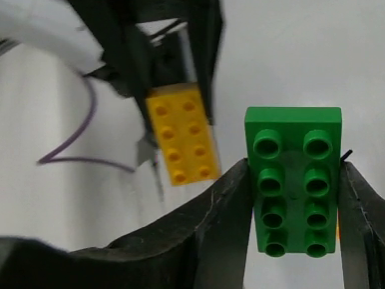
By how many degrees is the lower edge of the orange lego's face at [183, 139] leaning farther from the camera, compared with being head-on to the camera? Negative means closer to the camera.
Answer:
26
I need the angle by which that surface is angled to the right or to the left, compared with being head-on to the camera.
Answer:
1 deg left
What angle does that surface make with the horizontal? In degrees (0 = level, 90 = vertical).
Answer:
57 deg
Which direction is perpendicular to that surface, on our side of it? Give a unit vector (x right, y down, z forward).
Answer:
[0.00, 0.45, -0.89]
